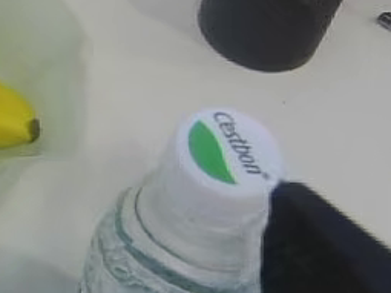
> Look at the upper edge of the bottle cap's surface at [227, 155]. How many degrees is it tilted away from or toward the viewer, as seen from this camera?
35 deg away
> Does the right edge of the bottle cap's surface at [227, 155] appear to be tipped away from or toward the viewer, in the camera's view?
Away
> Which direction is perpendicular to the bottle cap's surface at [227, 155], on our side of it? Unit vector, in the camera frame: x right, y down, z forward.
x=0.23, y=-0.56, z=-0.80
